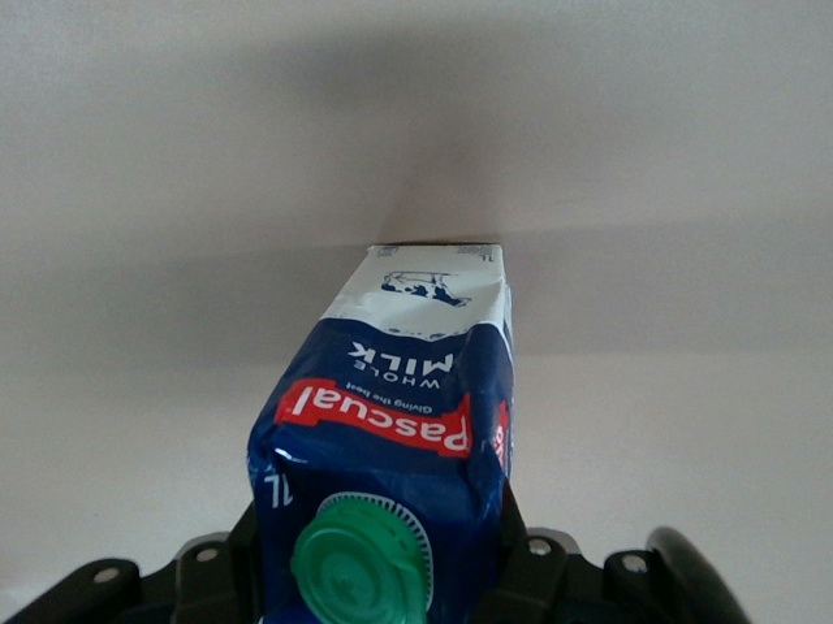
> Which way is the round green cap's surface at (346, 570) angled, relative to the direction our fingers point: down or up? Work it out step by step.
Normal (right, down, forward): [-0.20, 0.31, -0.93]
Fingers: [0.00, -0.11, 0.99]
Result: down
